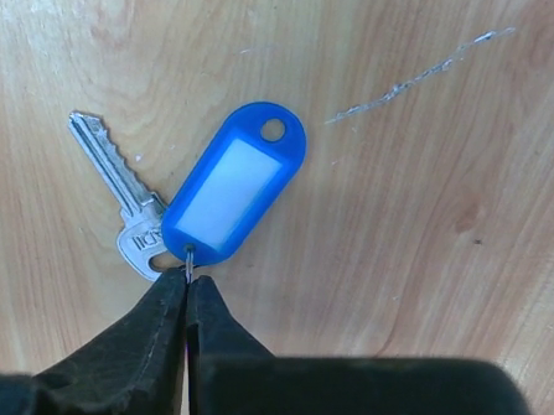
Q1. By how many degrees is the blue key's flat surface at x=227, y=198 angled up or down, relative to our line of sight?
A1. down by 26 degrees

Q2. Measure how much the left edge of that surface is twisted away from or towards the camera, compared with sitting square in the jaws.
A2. away from the camera by 5 degrees

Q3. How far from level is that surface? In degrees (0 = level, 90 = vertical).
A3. 4 degrees

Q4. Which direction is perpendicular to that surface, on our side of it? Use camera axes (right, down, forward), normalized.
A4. (0.03, 0.45, -0.89)

